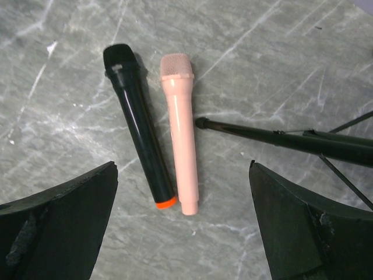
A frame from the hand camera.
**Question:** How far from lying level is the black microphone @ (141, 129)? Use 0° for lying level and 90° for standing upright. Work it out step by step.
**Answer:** Ends: upper (113, 44); lower (167, 207)
Axis, lower to upper (right, down, forward): x=-0.28, y=-0.94, z=-0.18
Up: x=-0.04, y=0.12, z=-0.99
Result: 4°

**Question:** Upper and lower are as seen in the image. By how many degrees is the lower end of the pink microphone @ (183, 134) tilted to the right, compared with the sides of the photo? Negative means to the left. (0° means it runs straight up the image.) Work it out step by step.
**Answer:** Ends: lower (192, 215); upper (173, 53)
Result: 7

